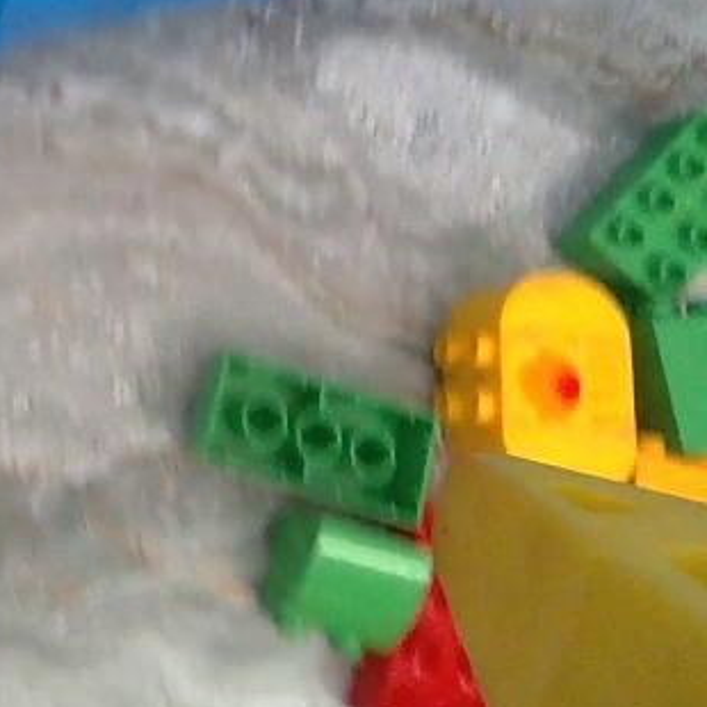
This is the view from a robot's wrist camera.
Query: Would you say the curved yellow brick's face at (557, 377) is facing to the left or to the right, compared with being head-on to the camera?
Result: Right.
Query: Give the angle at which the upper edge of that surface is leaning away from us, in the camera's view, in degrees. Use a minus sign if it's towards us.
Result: 5
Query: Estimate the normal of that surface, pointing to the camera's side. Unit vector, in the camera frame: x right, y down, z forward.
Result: (0.39, -0.07, -0.92)
